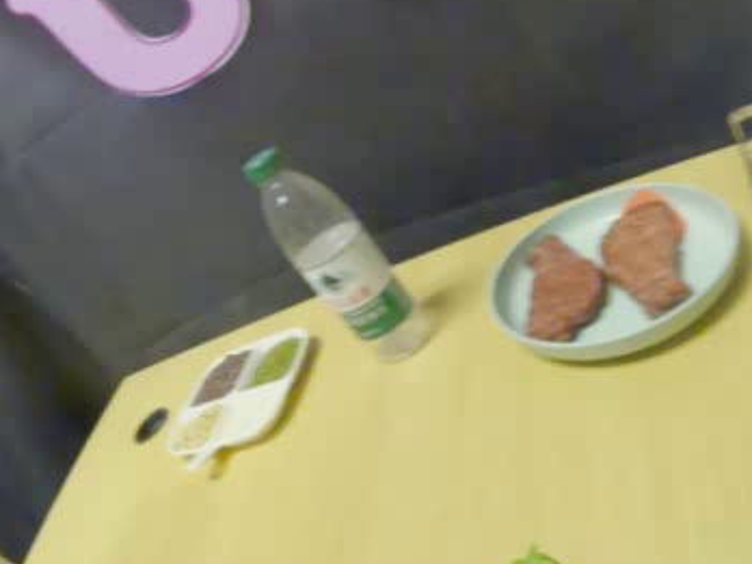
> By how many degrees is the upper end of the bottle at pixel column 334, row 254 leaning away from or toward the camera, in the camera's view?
toward by 15 deg
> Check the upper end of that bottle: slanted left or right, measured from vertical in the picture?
left
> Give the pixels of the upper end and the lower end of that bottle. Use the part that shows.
column 256, row 154 and column 413, row 353
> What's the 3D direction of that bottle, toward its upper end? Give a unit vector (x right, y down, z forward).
(-0.53, -0.79, -0.32)
